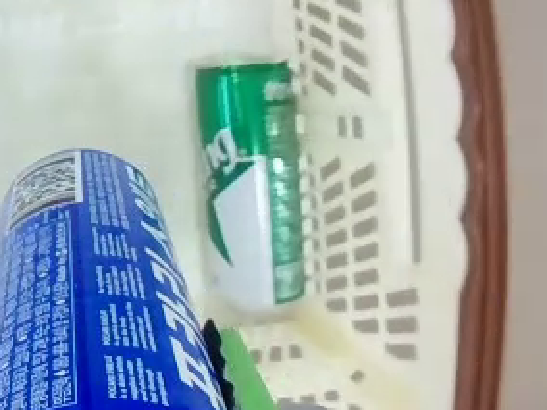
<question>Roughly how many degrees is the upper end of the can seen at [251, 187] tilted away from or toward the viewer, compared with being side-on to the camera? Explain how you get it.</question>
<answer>Ends: upper [237, 64]; lower [261, 311]
Axis, lower to upper (right, down, forward): x=-0.09, y=-0.99, z=-0.12
Result: toward the viewer by 6 deg</answer>
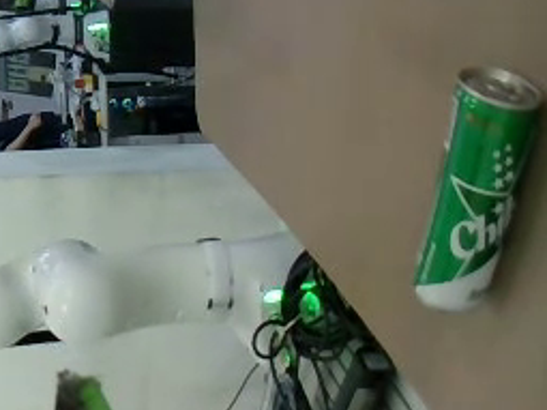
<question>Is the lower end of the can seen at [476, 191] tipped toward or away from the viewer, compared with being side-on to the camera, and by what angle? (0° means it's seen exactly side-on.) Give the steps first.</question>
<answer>Ends: lower [441, 311]; upper [503, 69]
Axis, upper to lower (right, down, forward): x=-0.17, y=0.89, z=0.42
Result: away from the viewer by 21 deg</answer>
